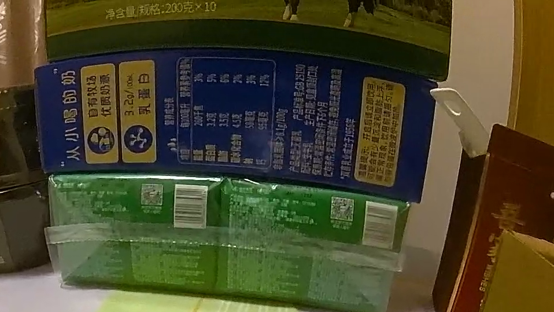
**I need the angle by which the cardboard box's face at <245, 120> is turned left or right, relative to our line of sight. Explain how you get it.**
Normal (right, down, forward): x=-0.04, y=0.13, z=-0.99
Result: 6° left

